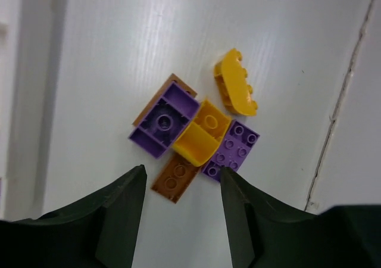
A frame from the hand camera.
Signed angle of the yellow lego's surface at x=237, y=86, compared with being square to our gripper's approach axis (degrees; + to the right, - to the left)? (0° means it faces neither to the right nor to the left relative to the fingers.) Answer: 13
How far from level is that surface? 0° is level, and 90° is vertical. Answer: 3 degrees
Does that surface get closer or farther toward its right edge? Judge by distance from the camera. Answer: farther
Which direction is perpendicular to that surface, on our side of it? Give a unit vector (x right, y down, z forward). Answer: (0.16, 0.10, -0.98)
